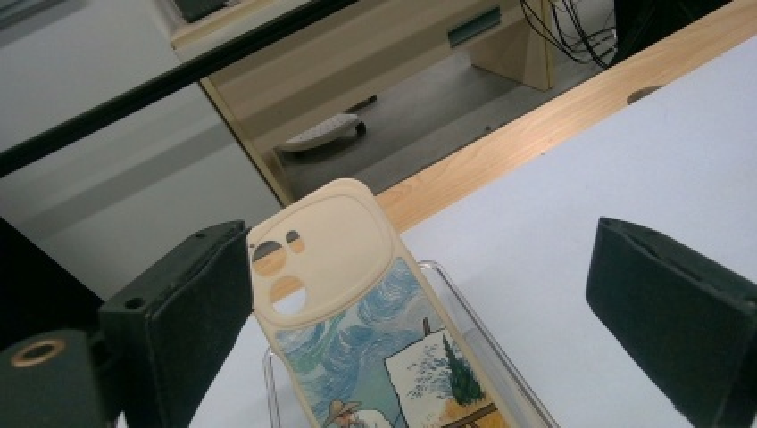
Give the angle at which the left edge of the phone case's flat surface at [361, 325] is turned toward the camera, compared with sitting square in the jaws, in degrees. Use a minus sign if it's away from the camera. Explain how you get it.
Normal (right, down, forward): (-0.05, -0.24, -0.97)
Line between the fingertips: (1.00, 0.00, 0.00)
Result: -3
